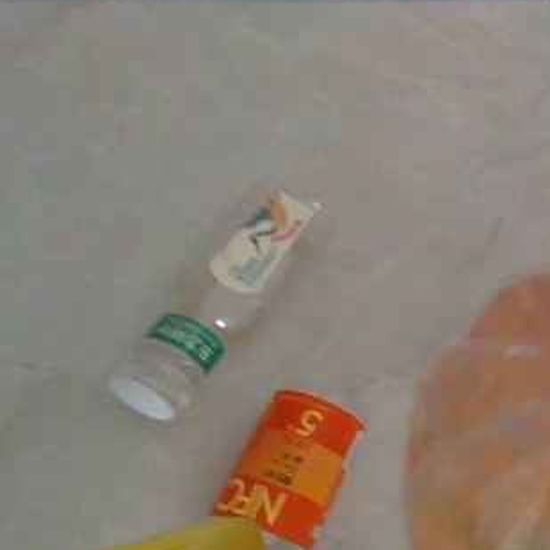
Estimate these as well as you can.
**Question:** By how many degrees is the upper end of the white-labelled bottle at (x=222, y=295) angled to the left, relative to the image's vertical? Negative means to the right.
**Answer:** -35

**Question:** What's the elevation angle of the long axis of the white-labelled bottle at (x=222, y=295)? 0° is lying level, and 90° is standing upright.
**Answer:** 2°

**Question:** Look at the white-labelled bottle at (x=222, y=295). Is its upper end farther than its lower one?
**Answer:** Yes

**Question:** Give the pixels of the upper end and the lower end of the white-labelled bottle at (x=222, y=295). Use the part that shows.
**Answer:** (x=298, y=188) and (x=139, y=412)

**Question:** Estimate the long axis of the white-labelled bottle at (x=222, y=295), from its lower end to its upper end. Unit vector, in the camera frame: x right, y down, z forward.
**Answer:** (0.47, -0.75, 0.46)

